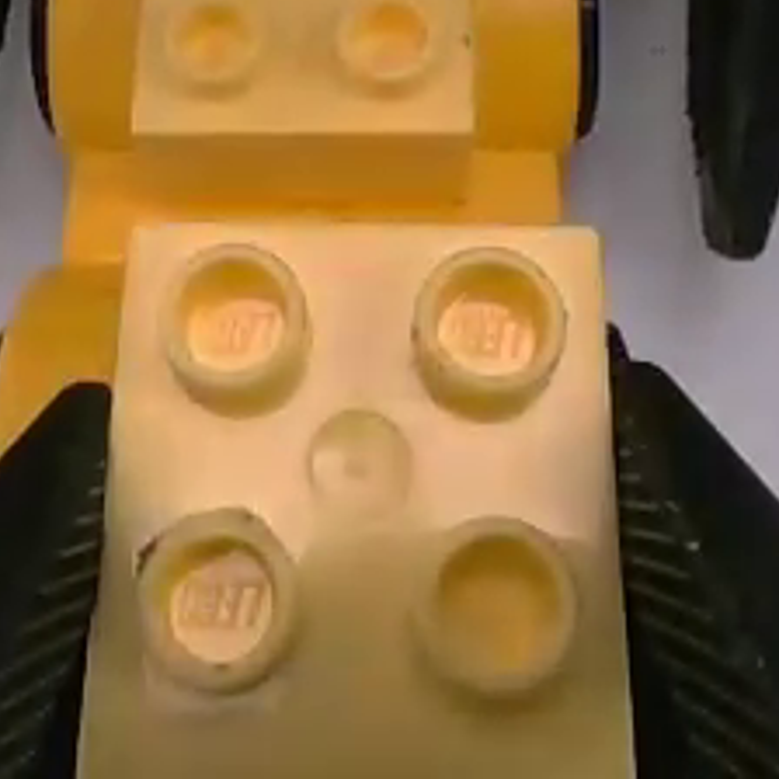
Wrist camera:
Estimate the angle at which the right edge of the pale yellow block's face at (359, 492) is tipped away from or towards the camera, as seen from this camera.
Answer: 2° towards the camera.
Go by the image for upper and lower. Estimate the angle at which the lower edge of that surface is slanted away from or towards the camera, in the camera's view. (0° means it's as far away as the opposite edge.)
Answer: 7° towards the camera.
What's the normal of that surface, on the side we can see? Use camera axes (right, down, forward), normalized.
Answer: [-0.02, -0.18, -0.98]
